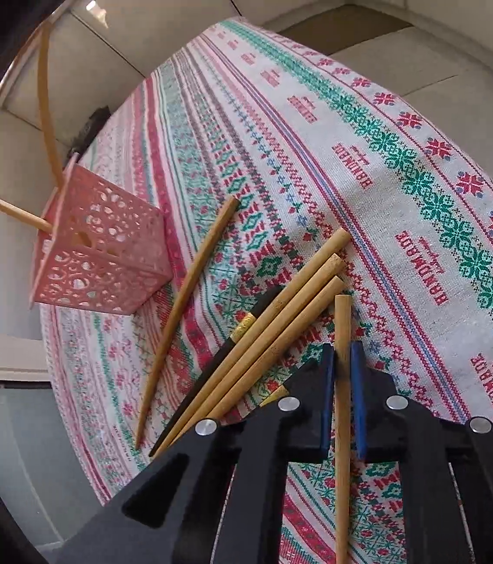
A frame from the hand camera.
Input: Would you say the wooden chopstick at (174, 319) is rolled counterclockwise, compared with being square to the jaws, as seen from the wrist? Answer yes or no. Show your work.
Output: Ends: upper (236, 198); lower (136, 448)
Axis, lower to upper (right, down, forward): [0.48, -0.87, -0.15]
Fingers: [0.34, -0.24, 0.91]
Result: no
